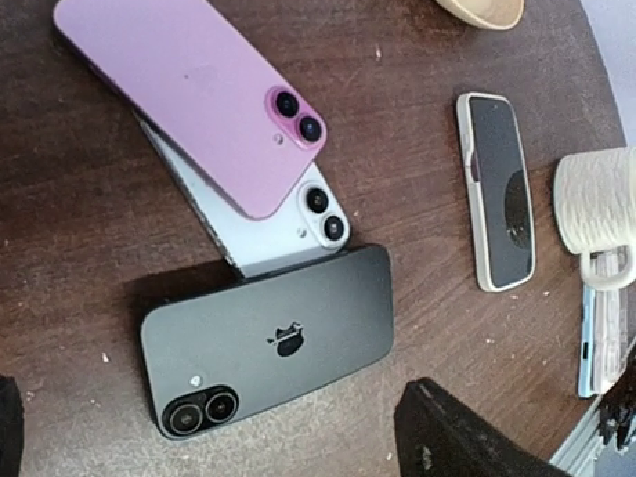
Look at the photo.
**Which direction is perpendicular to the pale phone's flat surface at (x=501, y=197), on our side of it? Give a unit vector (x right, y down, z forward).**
(0.56, -0.04, -0.82)

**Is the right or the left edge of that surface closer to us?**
The left edge

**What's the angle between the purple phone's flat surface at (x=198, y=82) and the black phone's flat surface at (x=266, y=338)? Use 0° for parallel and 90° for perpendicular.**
5 degrees

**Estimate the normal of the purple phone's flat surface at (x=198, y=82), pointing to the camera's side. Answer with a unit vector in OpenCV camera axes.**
(0.57, -0.04, -0.82)

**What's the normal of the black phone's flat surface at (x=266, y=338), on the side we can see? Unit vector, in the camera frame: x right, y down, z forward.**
(0.60, 0.05, -0.80)

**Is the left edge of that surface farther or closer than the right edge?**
Closer

